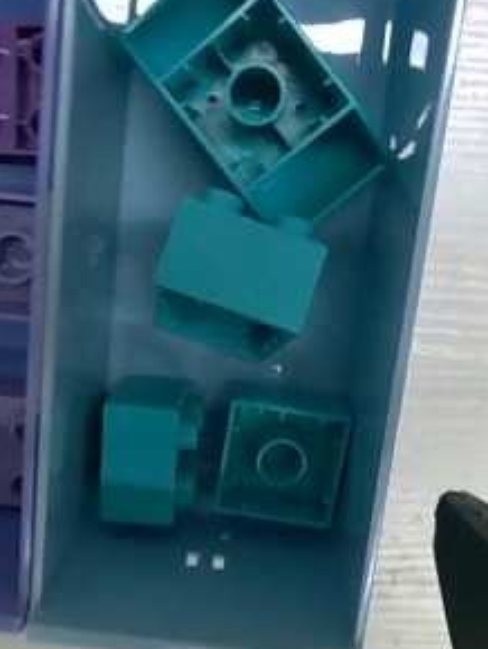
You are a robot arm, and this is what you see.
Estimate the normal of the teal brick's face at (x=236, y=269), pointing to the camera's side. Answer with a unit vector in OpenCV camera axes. x=0.09, y=-0.09, z=-0.99
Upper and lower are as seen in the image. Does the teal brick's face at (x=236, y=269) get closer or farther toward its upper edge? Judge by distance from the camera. Farther
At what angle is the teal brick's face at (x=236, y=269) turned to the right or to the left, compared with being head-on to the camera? To the right by 4°
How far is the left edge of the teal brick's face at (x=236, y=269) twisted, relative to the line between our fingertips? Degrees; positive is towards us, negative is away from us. 3
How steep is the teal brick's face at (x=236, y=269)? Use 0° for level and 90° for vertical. 16°
